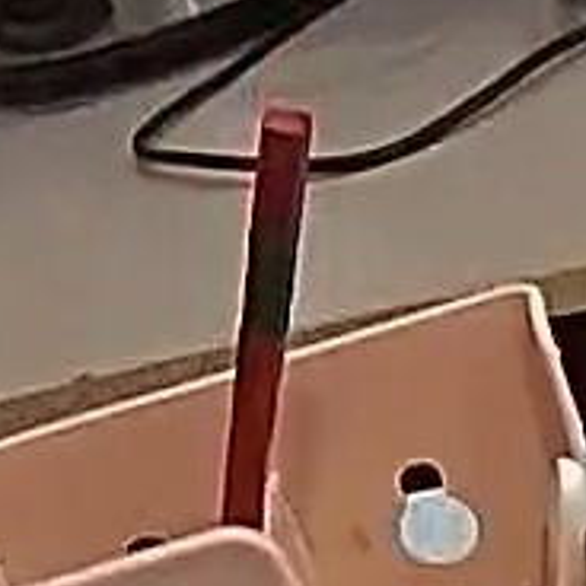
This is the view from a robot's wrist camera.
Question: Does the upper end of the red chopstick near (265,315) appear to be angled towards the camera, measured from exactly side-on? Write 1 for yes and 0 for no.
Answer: 1

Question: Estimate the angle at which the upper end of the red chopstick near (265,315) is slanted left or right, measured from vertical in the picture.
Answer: Right by 7°

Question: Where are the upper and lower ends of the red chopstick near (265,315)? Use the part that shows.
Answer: (290,104) and (239,527)

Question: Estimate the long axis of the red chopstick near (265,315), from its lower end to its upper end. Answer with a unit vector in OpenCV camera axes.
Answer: (0.11, -0.84, -0.53)

